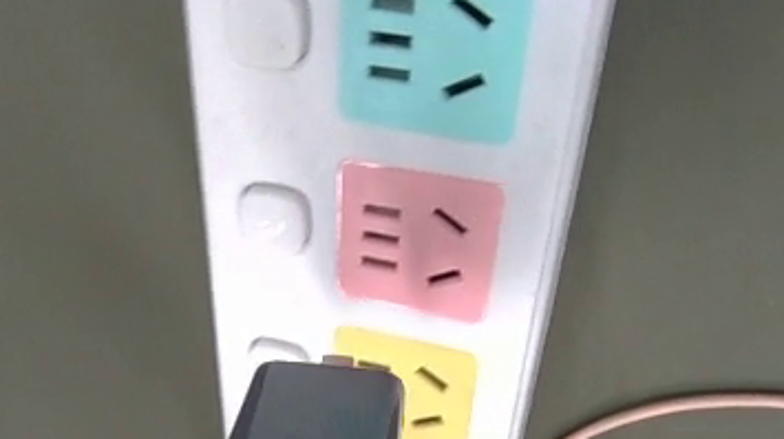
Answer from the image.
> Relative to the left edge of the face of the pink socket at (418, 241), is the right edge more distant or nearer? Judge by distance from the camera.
Nearer
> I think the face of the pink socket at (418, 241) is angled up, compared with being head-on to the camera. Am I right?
No
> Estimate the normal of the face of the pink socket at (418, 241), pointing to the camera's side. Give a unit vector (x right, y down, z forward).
[-0.25, 0.47, -0.84]
